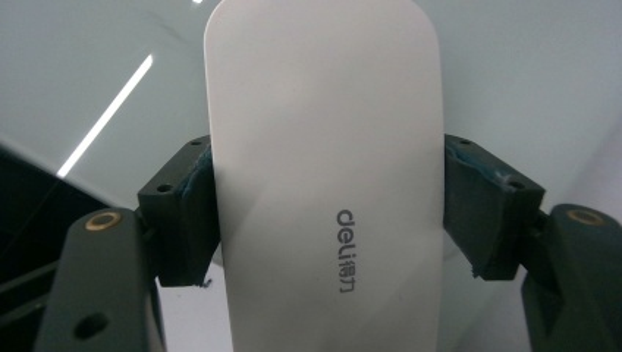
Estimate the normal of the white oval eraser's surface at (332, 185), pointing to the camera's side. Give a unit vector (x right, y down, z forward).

x=0.10, y=0.12, z=-0.99

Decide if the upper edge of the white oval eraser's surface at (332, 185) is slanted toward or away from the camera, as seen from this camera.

Toward

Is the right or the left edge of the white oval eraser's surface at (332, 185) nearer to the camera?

Left

